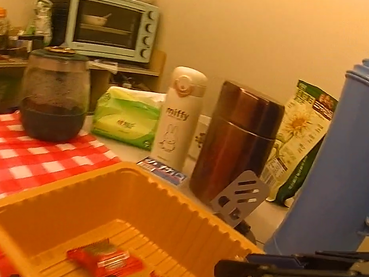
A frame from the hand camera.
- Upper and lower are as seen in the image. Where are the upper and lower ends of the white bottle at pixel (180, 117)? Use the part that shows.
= (192, 68) and (166, 166)
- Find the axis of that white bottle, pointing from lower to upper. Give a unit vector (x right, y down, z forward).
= [0.29, -0.91, -0.30]
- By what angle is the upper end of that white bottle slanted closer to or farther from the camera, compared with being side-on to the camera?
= 15° closer
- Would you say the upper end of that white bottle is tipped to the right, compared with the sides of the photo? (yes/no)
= yes
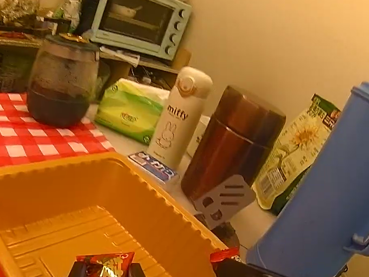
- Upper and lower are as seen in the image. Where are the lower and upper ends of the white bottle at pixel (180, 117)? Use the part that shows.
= (160, 164) and (199, 70)
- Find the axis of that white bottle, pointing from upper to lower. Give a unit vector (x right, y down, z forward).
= [-0.39, 0.86, 0.33]
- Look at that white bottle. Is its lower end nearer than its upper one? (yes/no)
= no
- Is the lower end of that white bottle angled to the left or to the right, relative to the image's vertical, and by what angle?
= 22° left
